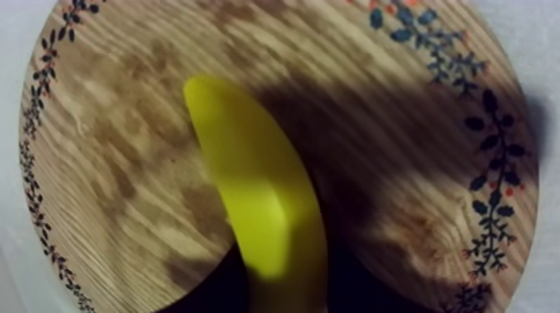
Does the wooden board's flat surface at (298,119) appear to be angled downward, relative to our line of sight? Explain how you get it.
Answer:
Normal (right, down, forward): x=-0.31, y=0.28, z=-0.91
Result: Yes.
